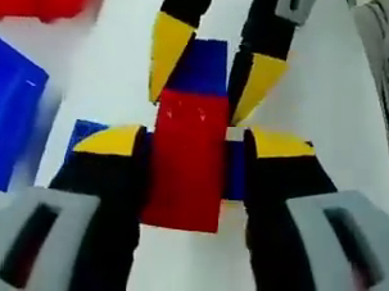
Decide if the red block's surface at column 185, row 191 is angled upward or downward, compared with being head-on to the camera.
Up.
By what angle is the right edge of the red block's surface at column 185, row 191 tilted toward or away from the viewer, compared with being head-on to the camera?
2° toward.
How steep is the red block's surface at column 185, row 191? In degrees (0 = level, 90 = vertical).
6°.
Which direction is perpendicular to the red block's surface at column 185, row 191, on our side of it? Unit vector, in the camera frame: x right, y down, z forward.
[-0.01, -0.35, -0.94]
